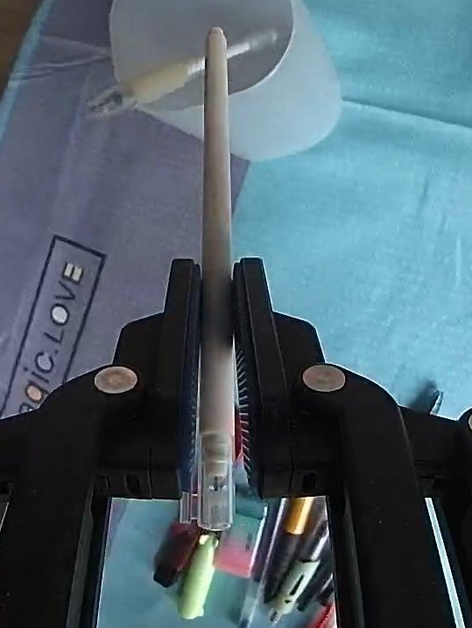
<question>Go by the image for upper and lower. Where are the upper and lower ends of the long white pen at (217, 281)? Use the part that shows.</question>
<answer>(218, 28) and (215, 530)</answer>
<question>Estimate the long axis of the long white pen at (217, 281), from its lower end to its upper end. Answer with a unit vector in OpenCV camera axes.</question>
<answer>(-0.02, -0.88, 0.47)</answer>
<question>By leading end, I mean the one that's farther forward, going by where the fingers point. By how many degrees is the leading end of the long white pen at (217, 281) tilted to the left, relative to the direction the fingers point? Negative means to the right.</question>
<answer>-1</answer>
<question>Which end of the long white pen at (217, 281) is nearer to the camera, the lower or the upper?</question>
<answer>The lower end.</answer>
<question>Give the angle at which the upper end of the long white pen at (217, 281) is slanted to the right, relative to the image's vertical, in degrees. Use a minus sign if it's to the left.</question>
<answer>0</answer>
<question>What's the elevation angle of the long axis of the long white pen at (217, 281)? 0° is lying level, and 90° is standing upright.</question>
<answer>31 deg.</answer>
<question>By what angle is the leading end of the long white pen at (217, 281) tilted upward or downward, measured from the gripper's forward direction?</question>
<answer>Upward by 28 deg.</answer>
